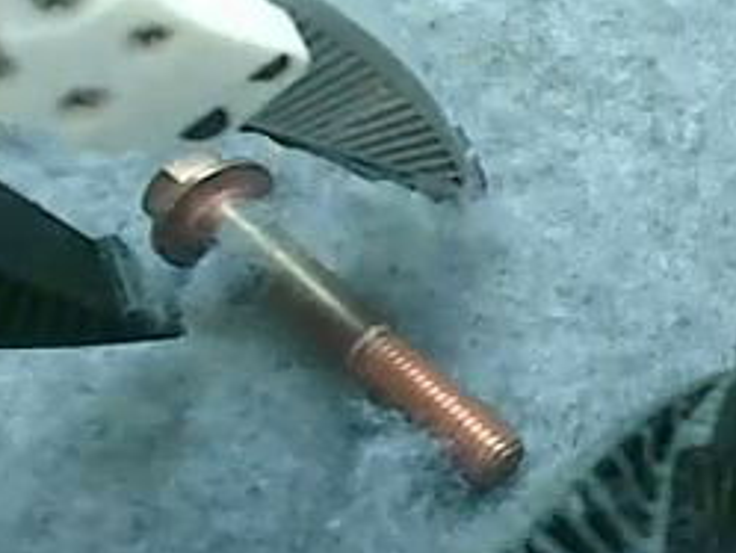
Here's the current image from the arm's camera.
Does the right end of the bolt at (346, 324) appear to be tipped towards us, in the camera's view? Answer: yes
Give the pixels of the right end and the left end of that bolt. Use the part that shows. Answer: (514, 470) and (165, 167)
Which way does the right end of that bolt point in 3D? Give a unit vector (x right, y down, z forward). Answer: x=0.64, y=0.59, z=-0.49
